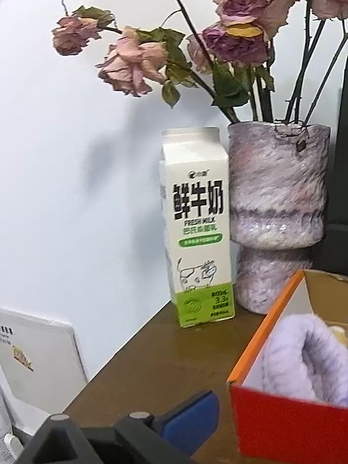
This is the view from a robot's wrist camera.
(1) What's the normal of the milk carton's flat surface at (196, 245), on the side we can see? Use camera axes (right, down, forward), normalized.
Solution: [0.14, 0.22, -0.97]
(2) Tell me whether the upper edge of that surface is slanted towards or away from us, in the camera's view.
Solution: Towards us.
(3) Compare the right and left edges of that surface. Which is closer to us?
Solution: The left edge.
